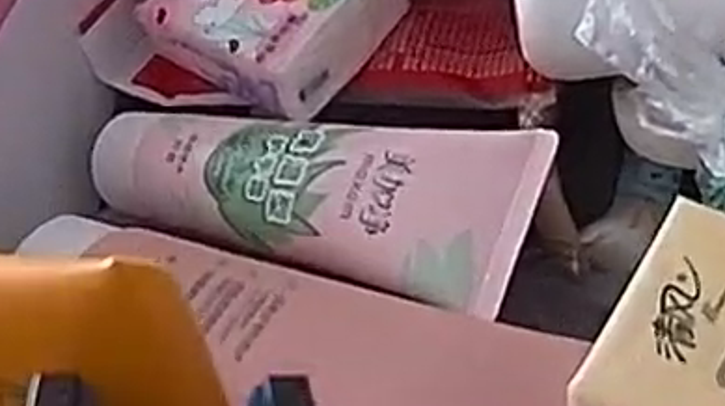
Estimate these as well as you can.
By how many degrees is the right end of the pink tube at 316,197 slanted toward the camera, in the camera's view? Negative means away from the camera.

35

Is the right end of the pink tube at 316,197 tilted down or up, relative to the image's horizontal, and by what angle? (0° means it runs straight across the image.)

10 degrees down

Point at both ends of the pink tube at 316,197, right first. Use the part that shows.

541,237 and 91,155

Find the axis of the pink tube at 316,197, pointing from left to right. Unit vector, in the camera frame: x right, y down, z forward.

[0.84, 0.15, -0.52]

